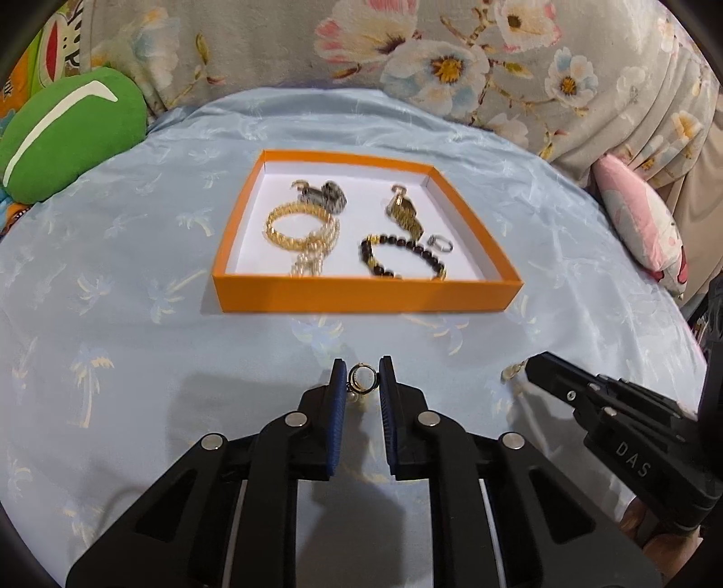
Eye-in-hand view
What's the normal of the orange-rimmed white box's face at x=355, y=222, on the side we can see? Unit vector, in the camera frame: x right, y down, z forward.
x=0.18, y=-0.66, z=-0.73
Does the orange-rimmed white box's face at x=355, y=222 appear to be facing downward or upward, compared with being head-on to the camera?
Upward.
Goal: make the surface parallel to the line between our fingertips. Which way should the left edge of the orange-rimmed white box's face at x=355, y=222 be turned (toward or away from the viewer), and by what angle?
Turn it away from the viewer by 9 deg.
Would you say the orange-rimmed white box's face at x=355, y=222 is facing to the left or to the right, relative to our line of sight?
To the right.
